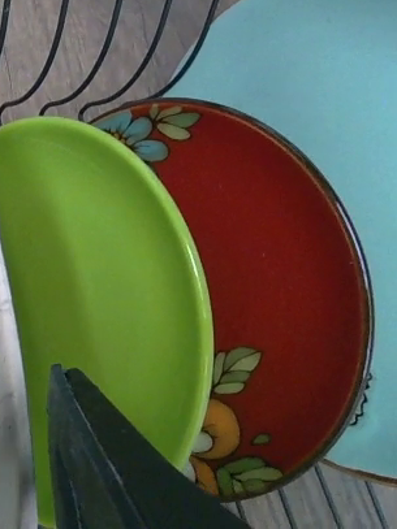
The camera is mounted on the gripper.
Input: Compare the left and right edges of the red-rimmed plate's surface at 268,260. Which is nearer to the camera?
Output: right
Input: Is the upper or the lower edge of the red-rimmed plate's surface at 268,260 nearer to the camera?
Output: upper
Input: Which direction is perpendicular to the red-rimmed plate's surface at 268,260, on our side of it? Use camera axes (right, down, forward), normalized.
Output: [-0.63, 0.14, -0.76]
